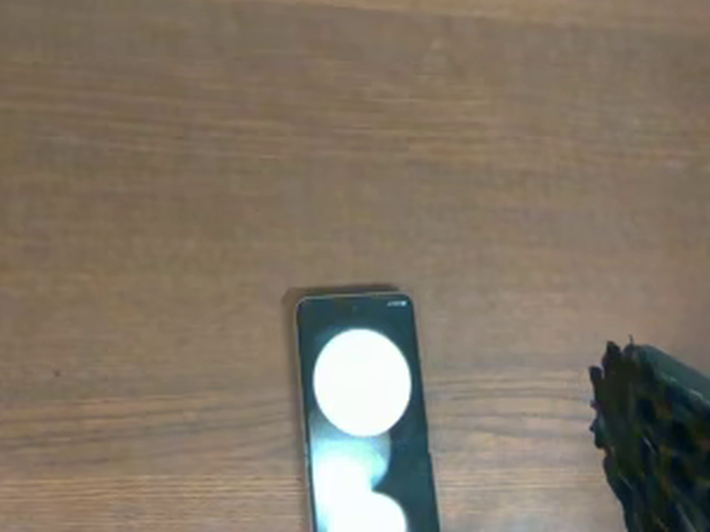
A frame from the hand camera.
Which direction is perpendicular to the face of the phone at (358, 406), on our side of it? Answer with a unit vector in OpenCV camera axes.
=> x=0.28, y=-0.13, z=-0.95
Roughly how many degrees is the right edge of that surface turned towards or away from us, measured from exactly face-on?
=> 17 deg away from us.
